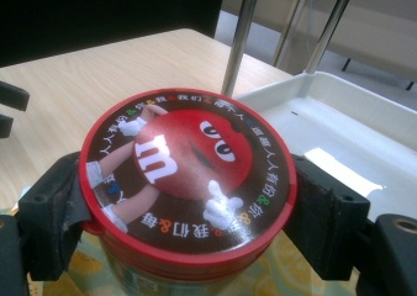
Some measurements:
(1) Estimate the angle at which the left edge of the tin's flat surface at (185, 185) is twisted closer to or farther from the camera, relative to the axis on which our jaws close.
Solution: 2° closer to the camera
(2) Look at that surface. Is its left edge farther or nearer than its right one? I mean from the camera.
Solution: Nearer
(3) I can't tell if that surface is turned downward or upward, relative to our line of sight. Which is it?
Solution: Upward
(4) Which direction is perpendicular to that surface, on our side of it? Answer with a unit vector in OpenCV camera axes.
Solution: (0.20, -0.59, -0.78)
